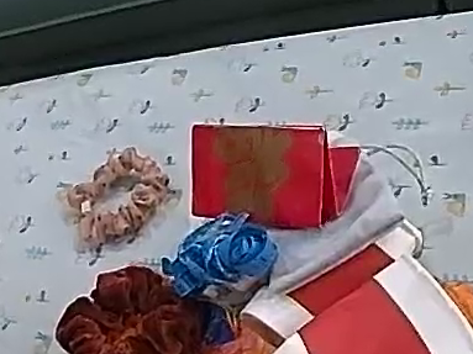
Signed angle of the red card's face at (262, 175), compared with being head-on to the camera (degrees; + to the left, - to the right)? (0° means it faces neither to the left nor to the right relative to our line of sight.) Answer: 36
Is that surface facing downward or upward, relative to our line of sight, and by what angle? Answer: 9° down
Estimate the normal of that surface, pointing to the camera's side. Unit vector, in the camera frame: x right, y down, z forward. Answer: x=-0.61, y=0.12, z=-0.78
